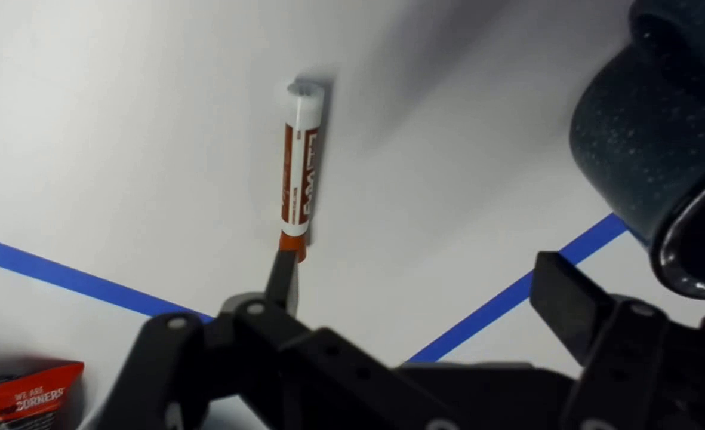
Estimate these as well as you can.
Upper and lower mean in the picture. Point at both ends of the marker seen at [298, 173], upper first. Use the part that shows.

[306, 82] and [291, 261]

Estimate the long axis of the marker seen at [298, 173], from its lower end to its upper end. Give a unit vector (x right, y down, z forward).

(0.15, -0.74, -0.65)

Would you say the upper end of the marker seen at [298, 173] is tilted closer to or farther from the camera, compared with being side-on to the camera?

Closer

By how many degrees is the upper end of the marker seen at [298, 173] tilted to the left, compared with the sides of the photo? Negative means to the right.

-5

